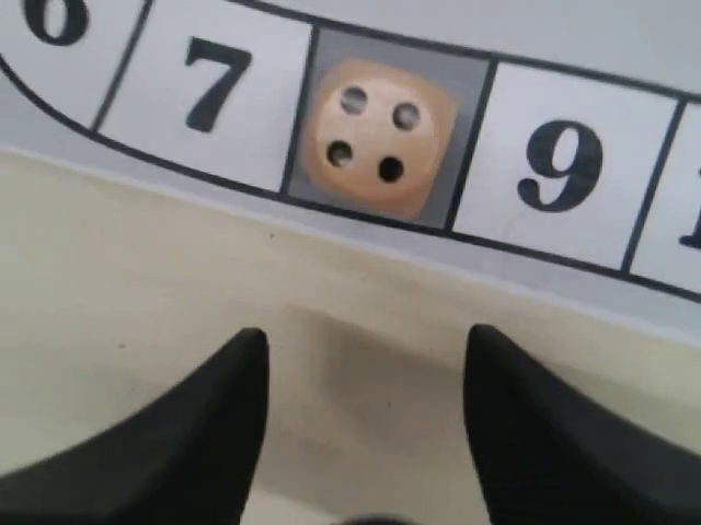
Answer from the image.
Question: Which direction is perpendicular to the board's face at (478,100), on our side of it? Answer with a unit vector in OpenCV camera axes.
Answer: (-0.11, 0.20, -0.97)

